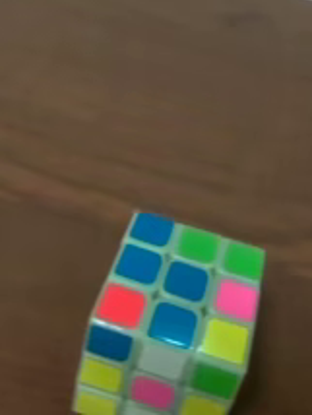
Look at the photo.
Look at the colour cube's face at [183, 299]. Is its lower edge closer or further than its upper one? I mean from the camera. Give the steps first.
Normal (right, down, forward): [0.18, -0.68, -0.71]
Result: Closer.
